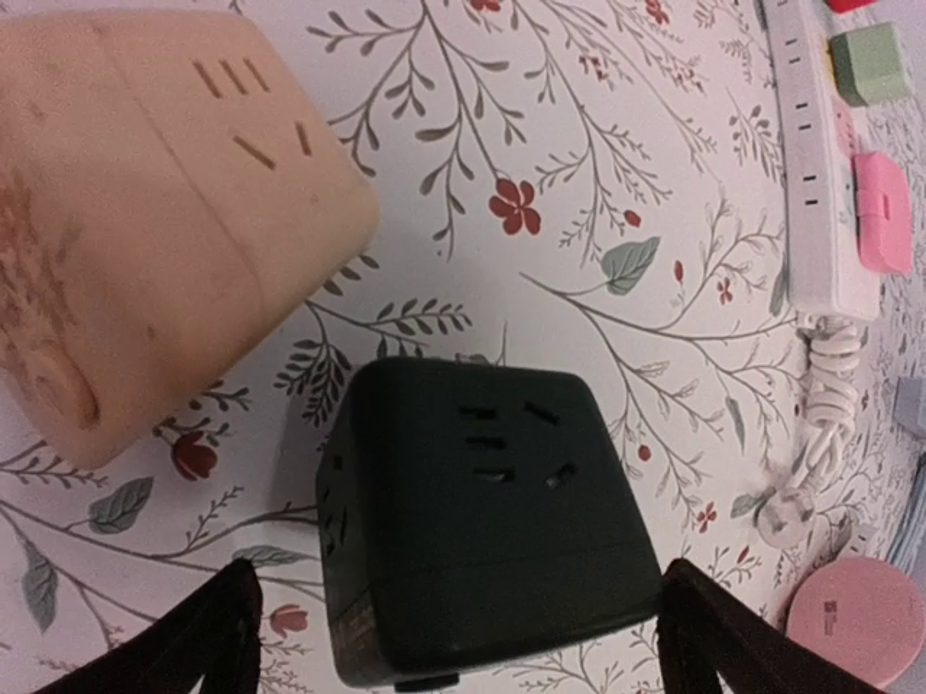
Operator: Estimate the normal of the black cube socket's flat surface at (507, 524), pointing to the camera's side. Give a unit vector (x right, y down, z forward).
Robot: [0.38, -0.62, -0.68]
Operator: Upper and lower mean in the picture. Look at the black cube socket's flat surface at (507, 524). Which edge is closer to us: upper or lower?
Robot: lower
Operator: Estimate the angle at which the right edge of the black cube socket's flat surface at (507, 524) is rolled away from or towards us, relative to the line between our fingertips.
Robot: 22° away
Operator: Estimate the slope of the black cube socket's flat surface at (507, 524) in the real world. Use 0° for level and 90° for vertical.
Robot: 43°
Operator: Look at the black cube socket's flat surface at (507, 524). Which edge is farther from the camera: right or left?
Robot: right
